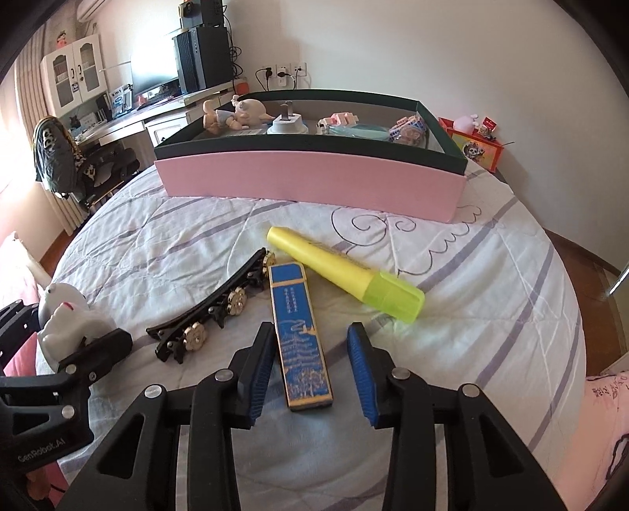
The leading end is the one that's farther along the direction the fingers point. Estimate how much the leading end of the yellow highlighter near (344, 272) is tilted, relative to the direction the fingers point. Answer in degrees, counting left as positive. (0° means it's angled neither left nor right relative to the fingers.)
55

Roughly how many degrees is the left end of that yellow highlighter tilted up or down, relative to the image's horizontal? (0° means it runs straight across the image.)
28° up

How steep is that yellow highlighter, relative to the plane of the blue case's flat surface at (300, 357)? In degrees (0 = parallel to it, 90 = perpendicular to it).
3°

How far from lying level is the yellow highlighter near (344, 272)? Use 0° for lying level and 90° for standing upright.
2°

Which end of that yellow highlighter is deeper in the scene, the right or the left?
The left end

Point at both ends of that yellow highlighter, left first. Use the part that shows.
(267, 231) and (419, 313)

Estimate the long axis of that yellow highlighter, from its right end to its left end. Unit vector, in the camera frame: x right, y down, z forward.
[-0.79, -0.42, 0.45]

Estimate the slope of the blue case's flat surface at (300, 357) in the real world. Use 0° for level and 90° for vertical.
3°

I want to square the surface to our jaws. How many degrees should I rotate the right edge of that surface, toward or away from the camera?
0°

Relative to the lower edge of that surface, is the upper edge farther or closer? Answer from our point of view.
Farther

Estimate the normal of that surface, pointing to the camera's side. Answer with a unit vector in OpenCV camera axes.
[0.02, -0.69, -0.73]

